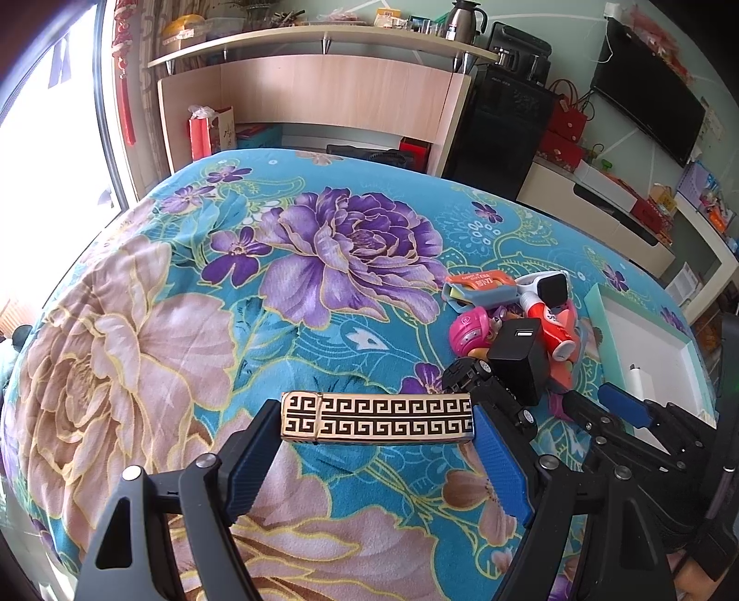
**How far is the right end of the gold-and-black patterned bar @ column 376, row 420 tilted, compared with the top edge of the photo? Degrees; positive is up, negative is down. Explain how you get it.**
Ends: right column 473, row 418; left column 280, row 415
Result: -1

